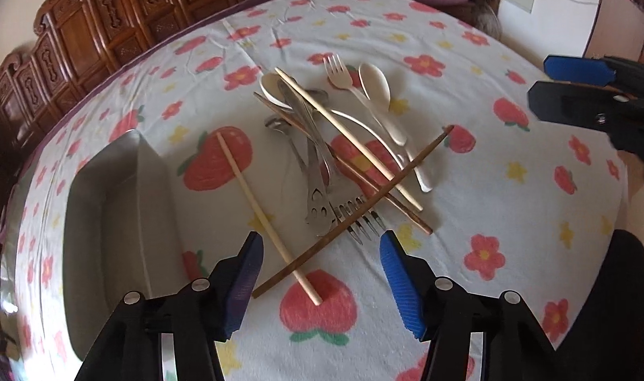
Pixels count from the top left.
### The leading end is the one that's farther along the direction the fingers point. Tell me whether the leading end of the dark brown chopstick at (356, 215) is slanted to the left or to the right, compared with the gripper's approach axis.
right

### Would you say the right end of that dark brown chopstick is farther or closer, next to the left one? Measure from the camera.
farther

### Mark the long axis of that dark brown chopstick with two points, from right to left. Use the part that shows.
(453, 125) and (252, 296)

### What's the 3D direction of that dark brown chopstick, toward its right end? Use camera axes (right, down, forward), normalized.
[0.77, -0.61, 0.16]

